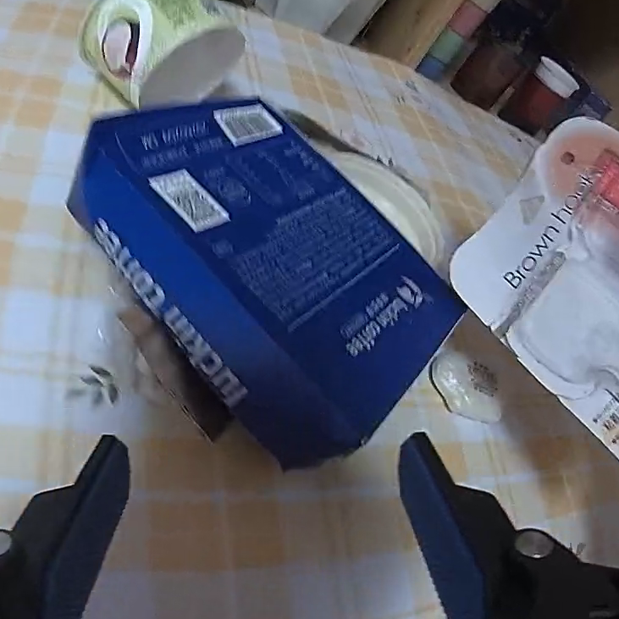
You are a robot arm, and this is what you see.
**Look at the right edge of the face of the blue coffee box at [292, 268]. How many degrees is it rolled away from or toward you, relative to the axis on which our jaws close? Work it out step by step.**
Normal (right, down, forward): (0.52, -0.56, -0.65)
Line between the fingertips: (0.99, 0.01, 0.11)
Result: 26° away

